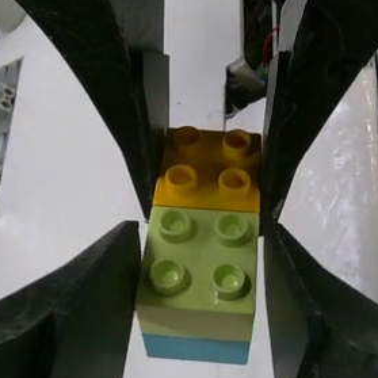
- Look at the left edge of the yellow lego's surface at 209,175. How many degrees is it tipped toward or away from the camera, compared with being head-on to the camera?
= away from the camera by 1°
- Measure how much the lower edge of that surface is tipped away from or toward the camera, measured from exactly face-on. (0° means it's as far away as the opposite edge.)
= toward the camera by 38°
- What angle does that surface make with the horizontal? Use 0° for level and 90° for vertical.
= 38°
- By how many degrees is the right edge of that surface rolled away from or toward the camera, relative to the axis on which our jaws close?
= away from the camera by 1°
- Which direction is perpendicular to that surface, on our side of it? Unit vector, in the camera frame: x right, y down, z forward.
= [-0.04, -0.59, -0.81]
